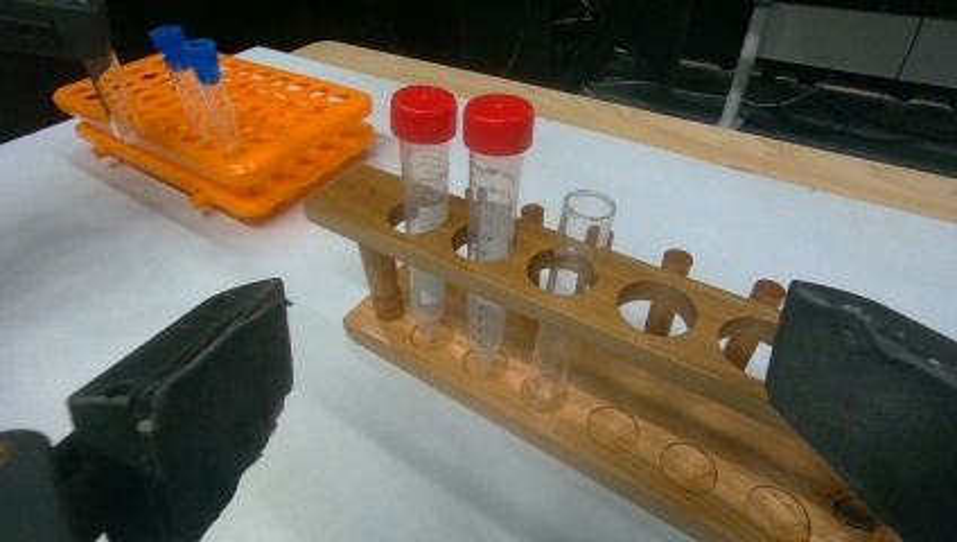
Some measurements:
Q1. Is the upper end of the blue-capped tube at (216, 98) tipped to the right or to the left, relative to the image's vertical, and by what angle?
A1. left by 18°

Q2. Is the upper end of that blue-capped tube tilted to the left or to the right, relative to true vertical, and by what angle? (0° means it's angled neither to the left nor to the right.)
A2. right by 5°

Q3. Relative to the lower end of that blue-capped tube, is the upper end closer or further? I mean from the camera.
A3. closer

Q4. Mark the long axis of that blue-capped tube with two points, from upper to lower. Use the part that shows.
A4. (197, 40) and (233, 152)

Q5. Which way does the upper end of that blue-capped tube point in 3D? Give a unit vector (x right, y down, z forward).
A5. [0.06, -0.71, -0.70]

